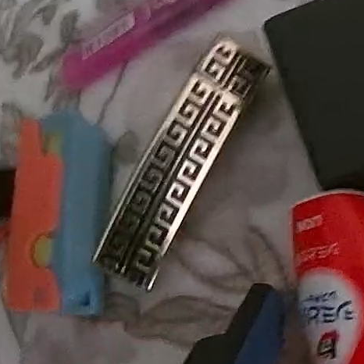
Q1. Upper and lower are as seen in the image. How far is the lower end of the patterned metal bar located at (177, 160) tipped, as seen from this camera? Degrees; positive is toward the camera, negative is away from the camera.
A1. 4

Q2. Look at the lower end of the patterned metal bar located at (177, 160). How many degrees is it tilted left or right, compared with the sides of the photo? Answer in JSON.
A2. {"direction": "left", "degrees": 28}

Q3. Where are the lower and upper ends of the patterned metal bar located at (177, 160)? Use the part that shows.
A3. (120, 279) and (243, 46)

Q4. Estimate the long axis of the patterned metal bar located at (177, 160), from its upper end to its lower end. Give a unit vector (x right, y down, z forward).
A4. x=-0.47, y=0.88, z=-0.03

